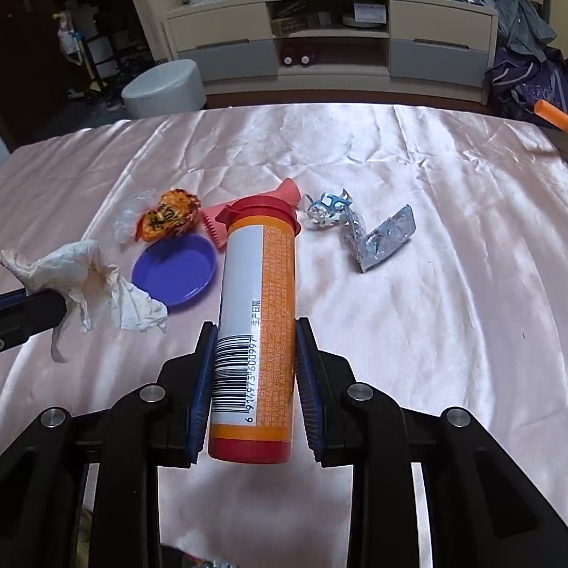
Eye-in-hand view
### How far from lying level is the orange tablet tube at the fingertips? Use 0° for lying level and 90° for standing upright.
9°

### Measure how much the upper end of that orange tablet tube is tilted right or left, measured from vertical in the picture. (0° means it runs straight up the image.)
4° right

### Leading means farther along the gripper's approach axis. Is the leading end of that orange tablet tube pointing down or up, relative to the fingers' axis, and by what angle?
45° up

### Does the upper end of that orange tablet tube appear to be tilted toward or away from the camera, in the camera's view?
Away

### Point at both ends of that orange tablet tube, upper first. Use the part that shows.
[264, 177] and [246, 463]

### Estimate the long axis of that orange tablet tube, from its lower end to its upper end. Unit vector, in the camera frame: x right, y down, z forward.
(0.02, -0.91, 0.42)

